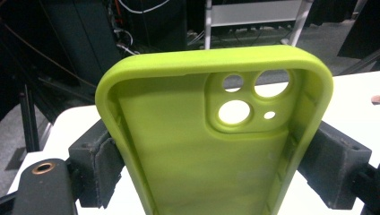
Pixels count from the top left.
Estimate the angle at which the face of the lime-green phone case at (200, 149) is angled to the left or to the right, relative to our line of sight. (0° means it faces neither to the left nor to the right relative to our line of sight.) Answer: 6 deg right
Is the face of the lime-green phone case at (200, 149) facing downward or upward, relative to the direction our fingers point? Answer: down
